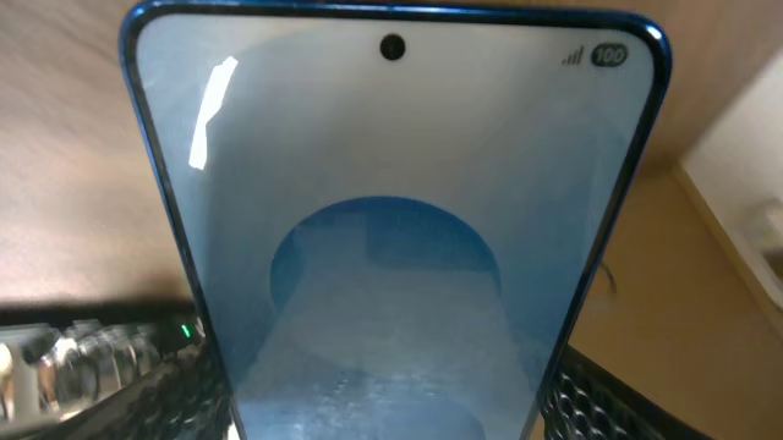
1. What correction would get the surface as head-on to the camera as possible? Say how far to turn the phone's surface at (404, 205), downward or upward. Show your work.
Normal (right, down, forward): [-0.02, 0.49, -0.87]
Result: turn it 28 degrees up
